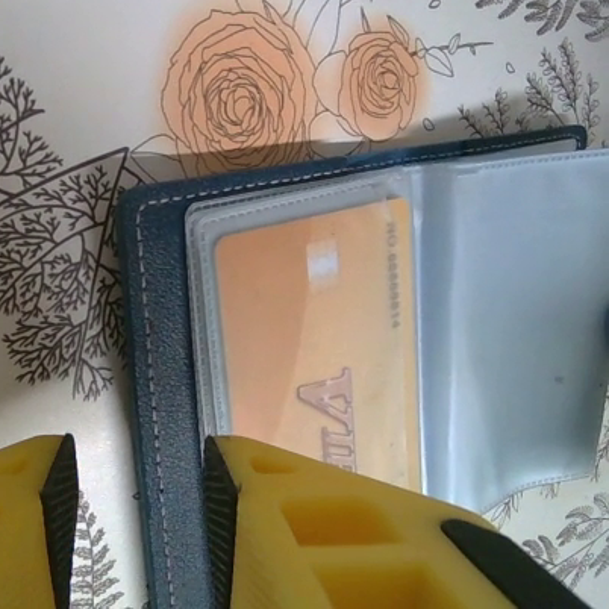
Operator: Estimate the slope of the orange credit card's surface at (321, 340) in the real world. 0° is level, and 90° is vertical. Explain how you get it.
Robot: Normal (right, down, forward): (0.70, 0.18, -0.69)
Up: (0.69, 0.18, -0.70)
Result: 1 degree
